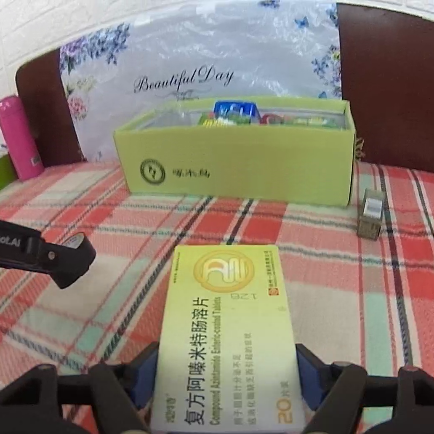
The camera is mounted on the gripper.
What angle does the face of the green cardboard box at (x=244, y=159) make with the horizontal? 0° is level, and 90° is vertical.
88 degrees

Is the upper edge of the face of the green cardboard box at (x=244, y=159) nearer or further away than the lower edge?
Nearer

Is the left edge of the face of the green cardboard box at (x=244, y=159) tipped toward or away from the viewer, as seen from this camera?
Away

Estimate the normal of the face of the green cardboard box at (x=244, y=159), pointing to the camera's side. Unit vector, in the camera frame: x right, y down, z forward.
[-0.32, 0.55, -0.77]

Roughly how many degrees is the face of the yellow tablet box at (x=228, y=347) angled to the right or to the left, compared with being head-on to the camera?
Left by 1 degree

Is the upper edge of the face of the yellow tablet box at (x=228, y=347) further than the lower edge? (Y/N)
Y

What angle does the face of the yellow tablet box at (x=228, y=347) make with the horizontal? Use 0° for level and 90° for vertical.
5 degrees

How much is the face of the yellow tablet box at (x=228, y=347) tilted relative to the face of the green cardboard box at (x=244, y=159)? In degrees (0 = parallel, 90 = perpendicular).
90 degrees

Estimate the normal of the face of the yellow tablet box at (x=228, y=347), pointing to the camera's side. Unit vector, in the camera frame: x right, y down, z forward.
[-0.03, -0.82, -0.57]

